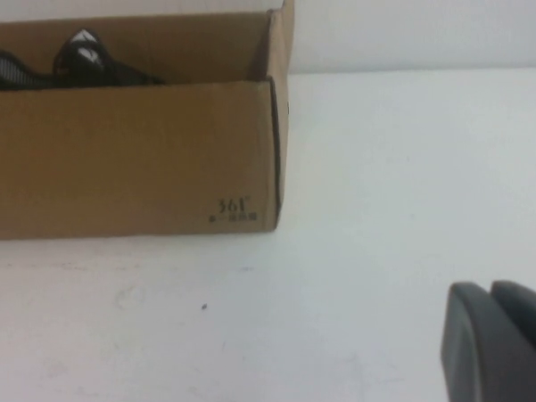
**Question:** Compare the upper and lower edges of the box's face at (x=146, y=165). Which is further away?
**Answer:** Lower.

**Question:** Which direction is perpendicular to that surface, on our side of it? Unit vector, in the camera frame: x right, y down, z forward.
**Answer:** (-0.03, 0.59, -0.81)

